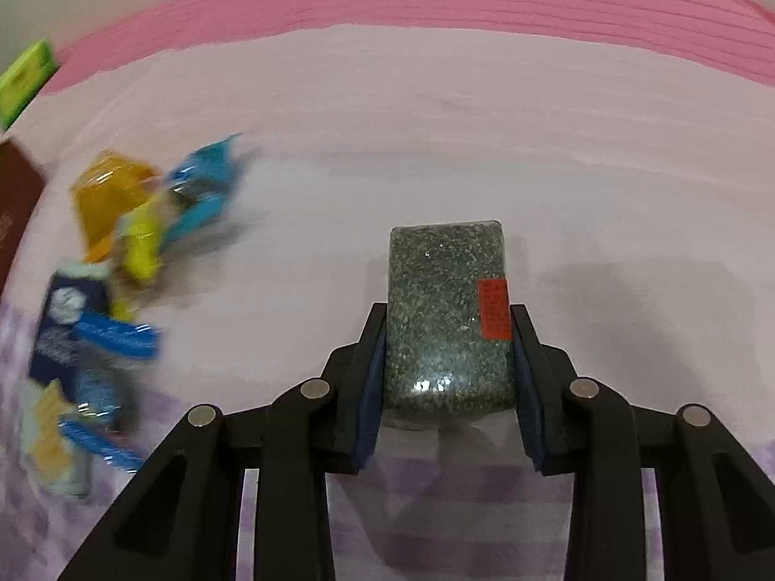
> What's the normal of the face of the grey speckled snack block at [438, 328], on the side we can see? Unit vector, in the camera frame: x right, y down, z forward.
[-0.17, -0.46, -0.87]
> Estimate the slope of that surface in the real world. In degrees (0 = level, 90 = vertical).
6°
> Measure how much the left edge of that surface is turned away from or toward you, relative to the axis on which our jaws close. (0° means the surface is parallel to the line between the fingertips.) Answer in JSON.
{"direction": "away", "degrees": 2}
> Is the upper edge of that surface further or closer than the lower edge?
further
